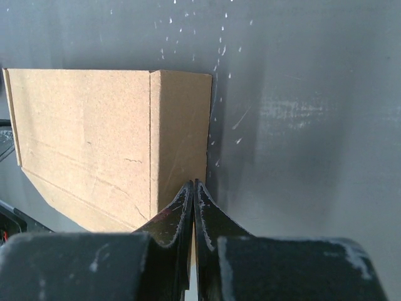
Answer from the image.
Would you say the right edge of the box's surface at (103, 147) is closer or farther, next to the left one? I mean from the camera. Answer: Closer.
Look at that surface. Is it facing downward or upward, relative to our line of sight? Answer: Downward.
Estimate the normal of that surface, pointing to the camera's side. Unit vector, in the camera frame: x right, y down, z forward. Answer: x=-0.57, y=0.21, z=-0.80
